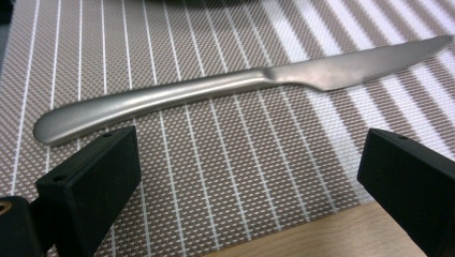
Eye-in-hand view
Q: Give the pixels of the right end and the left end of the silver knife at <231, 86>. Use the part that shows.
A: <452, 48> and <29, 121>
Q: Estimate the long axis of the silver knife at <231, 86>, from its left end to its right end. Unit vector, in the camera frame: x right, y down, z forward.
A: [0.97, -0.19, 0.15]
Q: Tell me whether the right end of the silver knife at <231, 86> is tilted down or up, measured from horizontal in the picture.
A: up
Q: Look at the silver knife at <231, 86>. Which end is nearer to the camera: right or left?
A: left
